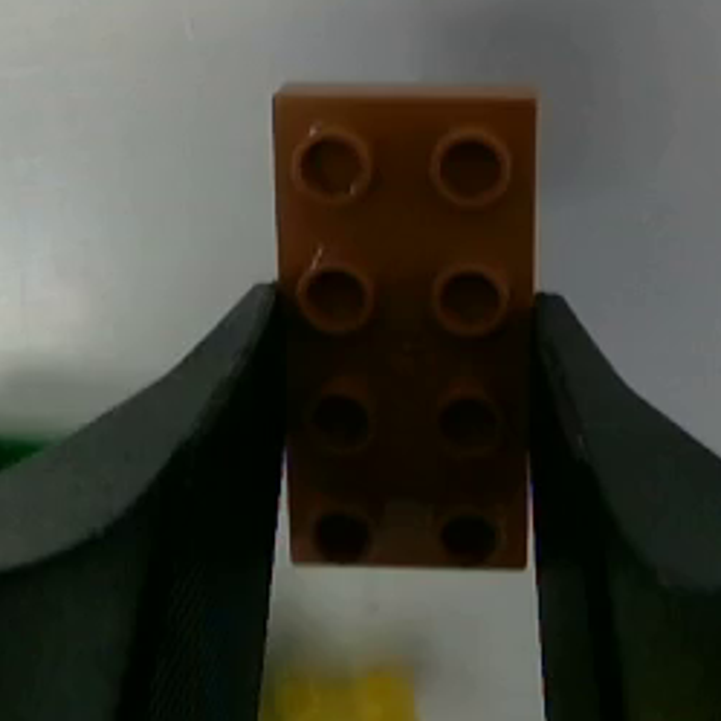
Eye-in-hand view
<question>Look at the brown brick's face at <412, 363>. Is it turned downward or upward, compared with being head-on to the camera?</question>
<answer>Downward</answer>
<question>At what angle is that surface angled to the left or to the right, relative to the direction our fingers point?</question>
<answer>3 degrees to the left</answer>
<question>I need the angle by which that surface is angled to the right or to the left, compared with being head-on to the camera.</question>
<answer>6 degrees to the left</answer>
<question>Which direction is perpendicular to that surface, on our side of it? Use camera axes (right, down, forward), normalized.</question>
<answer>x=-0.13, y=0.36, z=-0.92</answer>
